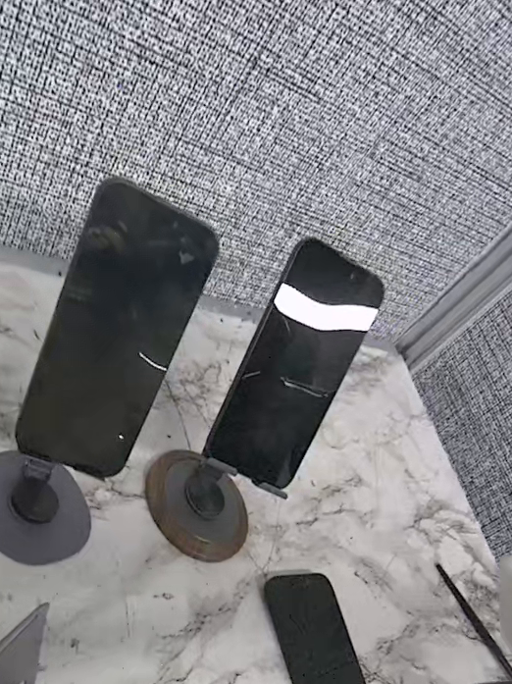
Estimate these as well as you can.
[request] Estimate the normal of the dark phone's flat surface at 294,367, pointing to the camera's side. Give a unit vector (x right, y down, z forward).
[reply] x=0.33, y=0.11, z=-0.94
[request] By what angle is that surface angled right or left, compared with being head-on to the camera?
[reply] right by 23°
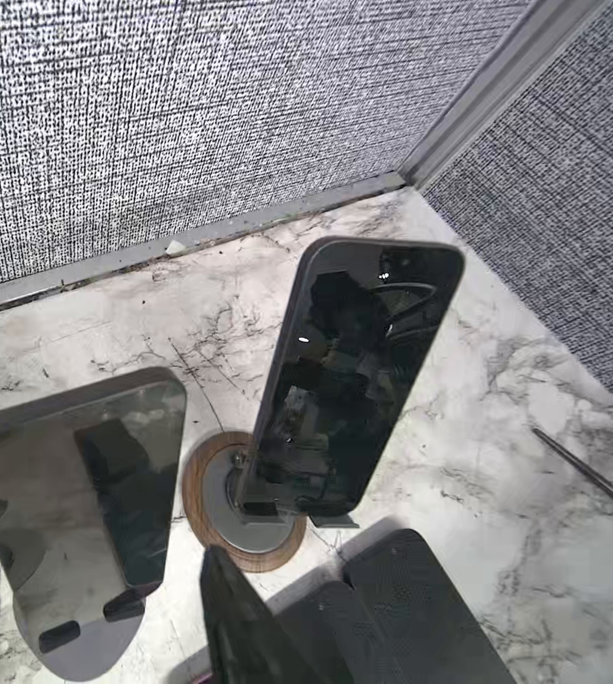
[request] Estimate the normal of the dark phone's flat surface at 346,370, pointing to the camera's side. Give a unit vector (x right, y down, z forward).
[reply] x=0.45, y=0.42, z=-0.79
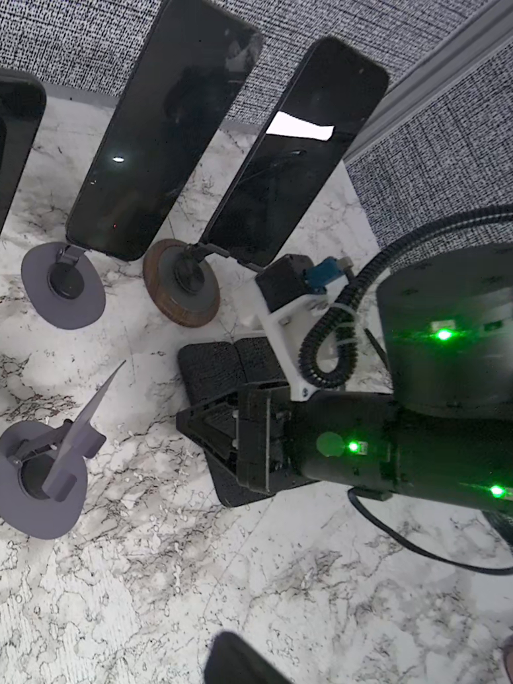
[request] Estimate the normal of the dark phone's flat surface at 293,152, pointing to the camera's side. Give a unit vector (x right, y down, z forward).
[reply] x=0.47, y=0.44, z=-0.77
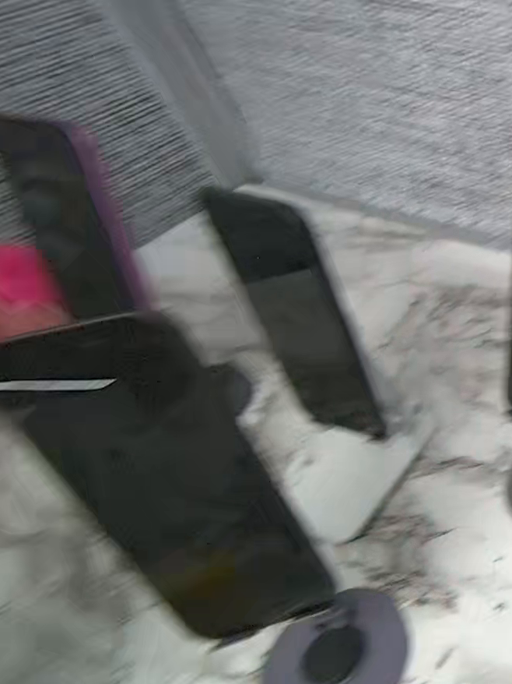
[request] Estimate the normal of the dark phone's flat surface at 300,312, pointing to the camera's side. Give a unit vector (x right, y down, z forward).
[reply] x=-0.72, y=0.51, z=-0.47
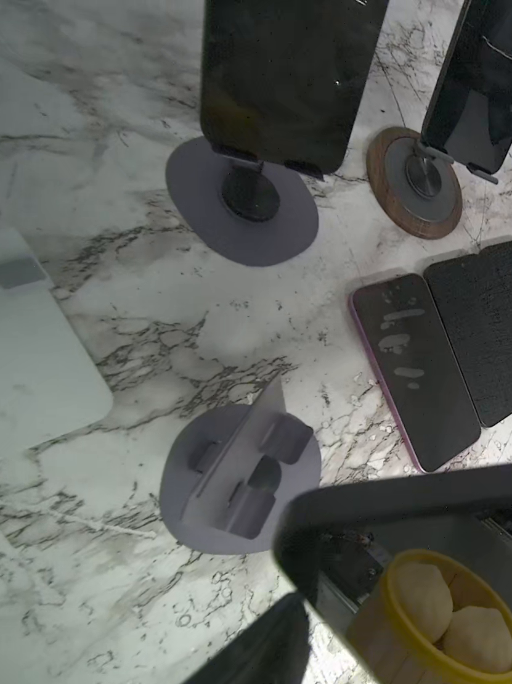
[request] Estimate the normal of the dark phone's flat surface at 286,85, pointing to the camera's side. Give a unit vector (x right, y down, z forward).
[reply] x=0.13, y=0.78, z=-0.61
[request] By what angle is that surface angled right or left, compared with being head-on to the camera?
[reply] right by 8°
